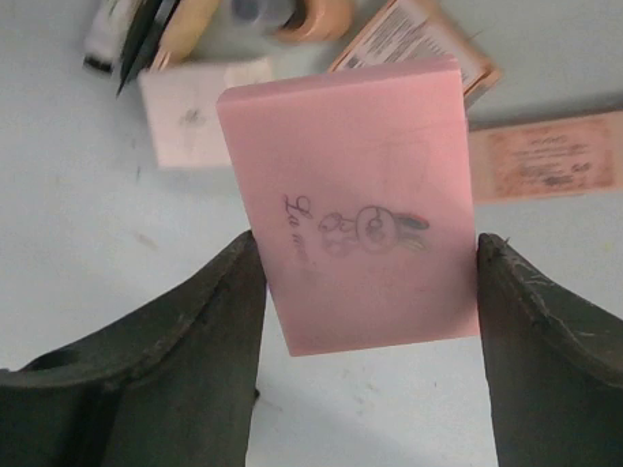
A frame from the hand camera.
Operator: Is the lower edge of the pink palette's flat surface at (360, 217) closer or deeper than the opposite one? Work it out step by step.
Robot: Normal (right, down, forward): (-0.10, 0.53, -0.84)
Result: Deeper.
